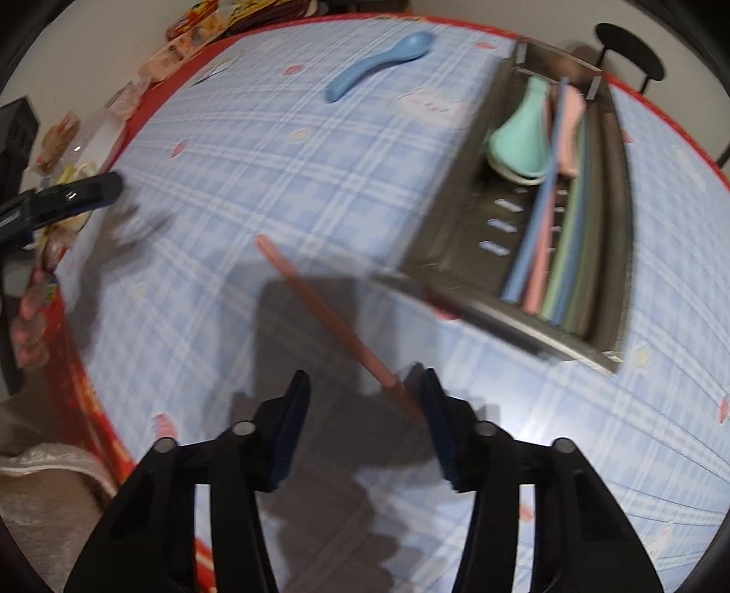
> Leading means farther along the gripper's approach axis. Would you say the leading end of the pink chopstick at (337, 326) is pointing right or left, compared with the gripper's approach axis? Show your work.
Ends: upper (256, 236); lower (420, 414)
Axis, lower to upper (right, down, forward): (-0.67, -0.66, 0.33)
Fingers: (-0.01, -0.23, 0.97)
Result: left
